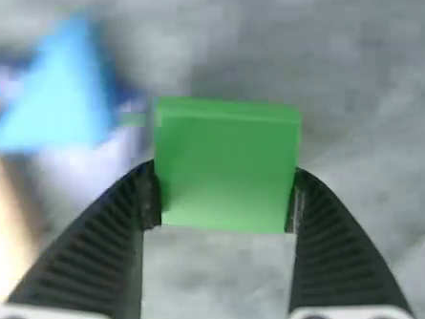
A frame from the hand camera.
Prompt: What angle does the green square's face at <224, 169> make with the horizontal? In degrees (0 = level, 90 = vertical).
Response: 5°

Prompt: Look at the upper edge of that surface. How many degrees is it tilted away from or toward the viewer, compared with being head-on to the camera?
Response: 28° toward

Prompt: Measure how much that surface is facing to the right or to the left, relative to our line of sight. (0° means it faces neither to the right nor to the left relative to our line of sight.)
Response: 8° left

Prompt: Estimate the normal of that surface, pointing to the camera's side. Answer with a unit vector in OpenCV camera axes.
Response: [-0.14, 0.45, -0.88]

